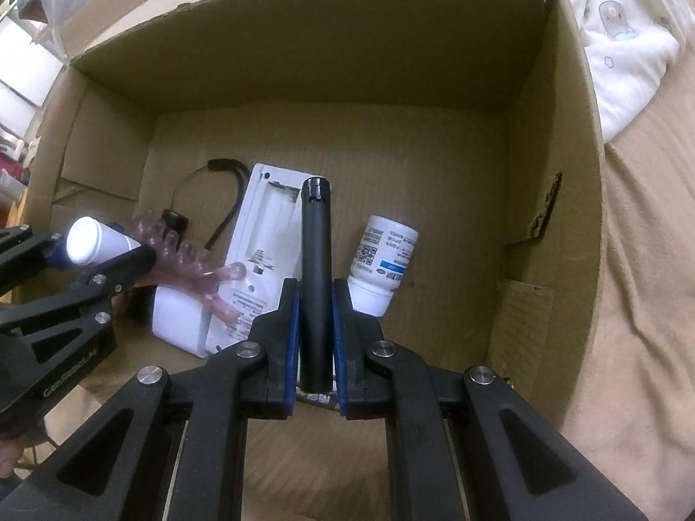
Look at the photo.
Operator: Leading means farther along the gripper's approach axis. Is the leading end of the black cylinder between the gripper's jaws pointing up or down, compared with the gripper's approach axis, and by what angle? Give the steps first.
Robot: Ends: upper [316, 176]; lower [317, 399]
Axis, lower to upper (right, down, forward): (-0.03, -0.97, 0.22)
Fingers: (-0.09, -0.41, 0.91)
Result: Up by 53°.
